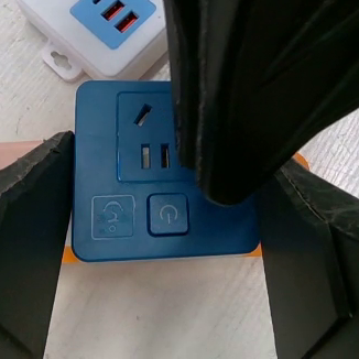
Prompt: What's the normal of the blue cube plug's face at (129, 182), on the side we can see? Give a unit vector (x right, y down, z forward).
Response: (0.12, -0.17, -0.98)

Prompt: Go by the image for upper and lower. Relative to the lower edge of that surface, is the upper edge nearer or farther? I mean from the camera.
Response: farther

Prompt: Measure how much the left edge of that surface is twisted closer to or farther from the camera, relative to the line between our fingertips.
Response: closer by 8°

